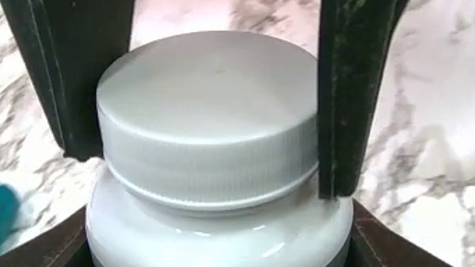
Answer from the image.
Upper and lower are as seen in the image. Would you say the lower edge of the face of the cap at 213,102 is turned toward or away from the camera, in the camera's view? Toward the camera.
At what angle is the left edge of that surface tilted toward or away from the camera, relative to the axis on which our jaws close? 0°.
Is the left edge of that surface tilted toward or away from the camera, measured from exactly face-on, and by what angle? 4° away from the camera.
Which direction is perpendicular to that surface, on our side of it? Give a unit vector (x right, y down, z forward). [-0.02, -0.82, -0.58]
